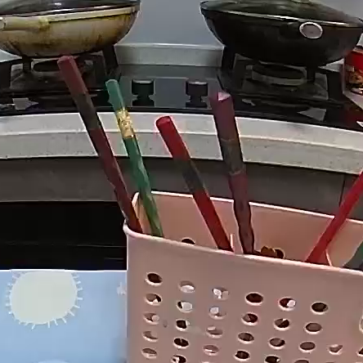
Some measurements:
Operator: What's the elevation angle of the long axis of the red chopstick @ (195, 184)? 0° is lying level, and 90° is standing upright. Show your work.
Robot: Ends: upper (160, 117); lower (227, 252)
Axis, lower to upper (right, down, forward): (-0.40, -0.80, -0.44)
Up: (0.06, -0.92, -0.39)
Result: 63°
